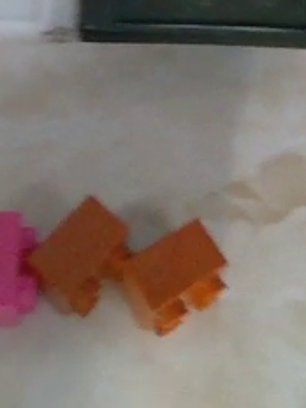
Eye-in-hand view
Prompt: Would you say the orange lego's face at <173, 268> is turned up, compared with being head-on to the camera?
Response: yes

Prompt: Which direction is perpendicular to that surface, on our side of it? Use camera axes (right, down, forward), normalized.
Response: (0.10, -0.33, -0.94)

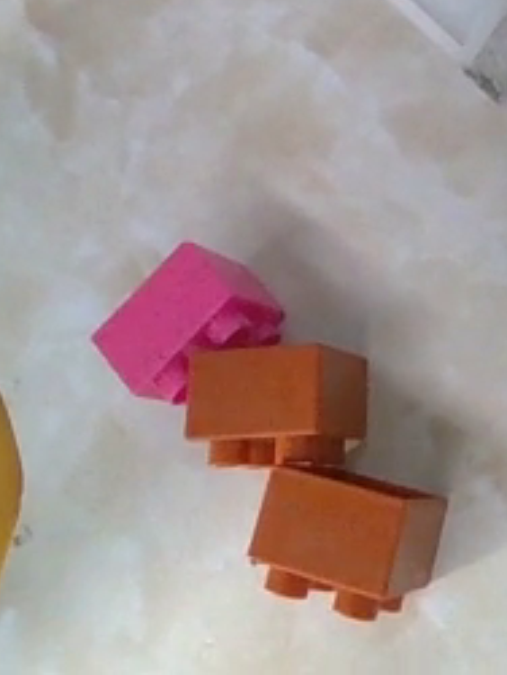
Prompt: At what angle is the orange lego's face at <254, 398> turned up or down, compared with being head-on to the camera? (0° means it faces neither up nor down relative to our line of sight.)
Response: 5° up

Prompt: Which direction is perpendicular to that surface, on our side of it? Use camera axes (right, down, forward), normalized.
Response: (-0.45, -0.13, -0.89)

